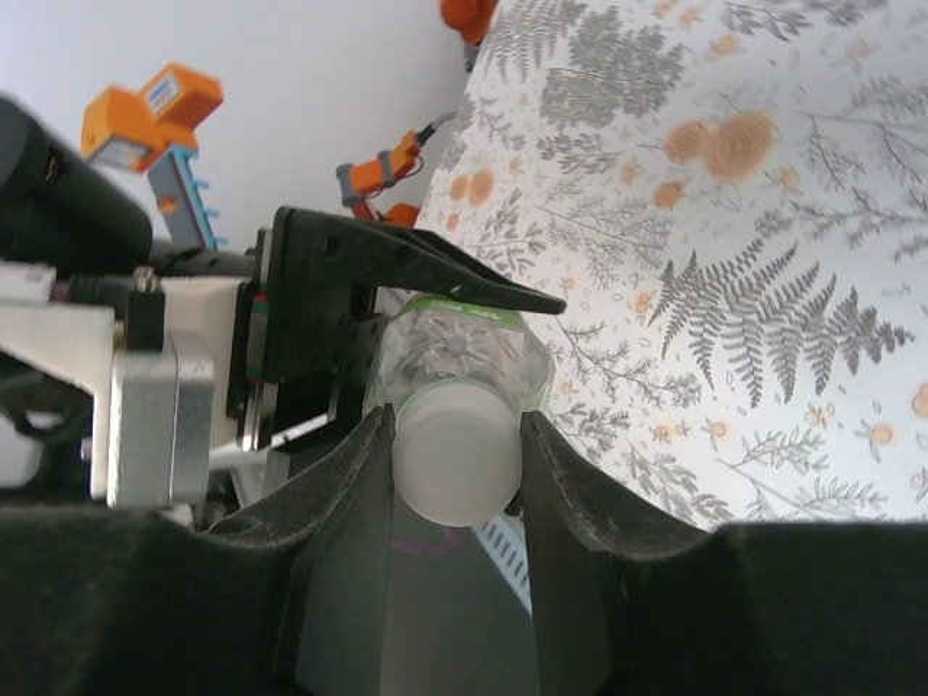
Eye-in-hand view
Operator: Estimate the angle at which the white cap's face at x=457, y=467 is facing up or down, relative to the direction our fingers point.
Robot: 44° up
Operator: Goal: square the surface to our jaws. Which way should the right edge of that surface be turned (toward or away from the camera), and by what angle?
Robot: turn it 4° toward the camera
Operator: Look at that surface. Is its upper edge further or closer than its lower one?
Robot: closer
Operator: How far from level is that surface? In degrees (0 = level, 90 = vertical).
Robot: 58°
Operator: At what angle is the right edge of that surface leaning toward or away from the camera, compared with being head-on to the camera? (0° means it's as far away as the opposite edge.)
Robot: 3° away from the camera
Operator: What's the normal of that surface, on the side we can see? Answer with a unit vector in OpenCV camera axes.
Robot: (0.05, 0.10, -0.99)
